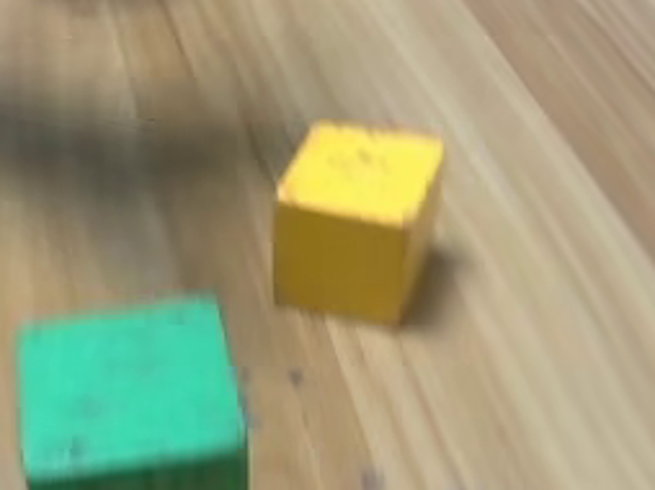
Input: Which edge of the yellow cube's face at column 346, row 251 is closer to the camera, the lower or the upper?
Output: upper
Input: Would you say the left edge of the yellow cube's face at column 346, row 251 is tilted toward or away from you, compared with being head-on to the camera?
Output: away
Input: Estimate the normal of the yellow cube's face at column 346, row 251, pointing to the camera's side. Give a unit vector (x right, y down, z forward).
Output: (-0.29, 0.57, -0.77)
